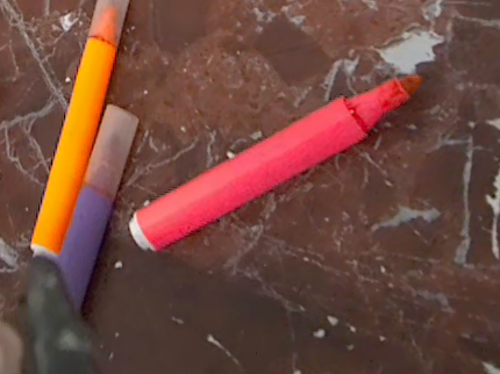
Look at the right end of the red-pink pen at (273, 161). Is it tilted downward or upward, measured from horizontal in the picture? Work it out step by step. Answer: Ends: right (422, 79); left (133, 239)
Result: up
